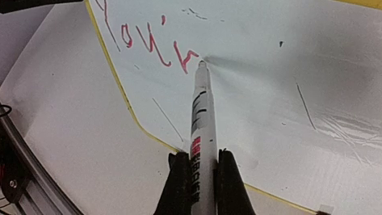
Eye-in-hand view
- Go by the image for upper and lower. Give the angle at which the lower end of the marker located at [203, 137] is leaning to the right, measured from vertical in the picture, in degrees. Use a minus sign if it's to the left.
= 0
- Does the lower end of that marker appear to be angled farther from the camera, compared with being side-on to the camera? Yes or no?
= No.
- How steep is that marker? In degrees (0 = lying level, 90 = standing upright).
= 33°.
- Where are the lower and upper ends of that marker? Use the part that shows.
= [203, 214] and [202, 61]
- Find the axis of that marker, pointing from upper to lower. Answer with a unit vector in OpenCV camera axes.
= x=-0.04, y=0.59, z=-0.80
